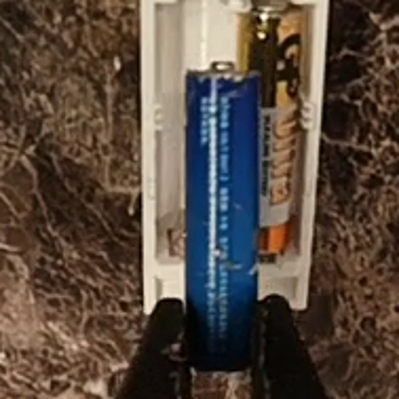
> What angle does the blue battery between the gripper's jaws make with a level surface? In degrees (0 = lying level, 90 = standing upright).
7 degrees.
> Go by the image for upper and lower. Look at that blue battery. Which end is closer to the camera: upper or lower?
Upper.
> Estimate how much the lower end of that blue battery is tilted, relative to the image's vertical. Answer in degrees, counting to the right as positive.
0
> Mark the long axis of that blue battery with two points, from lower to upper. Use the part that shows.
(221, 370) and (223, 64)
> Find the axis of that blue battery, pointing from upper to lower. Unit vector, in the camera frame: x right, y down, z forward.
(0.00, 0.94, 0.34)
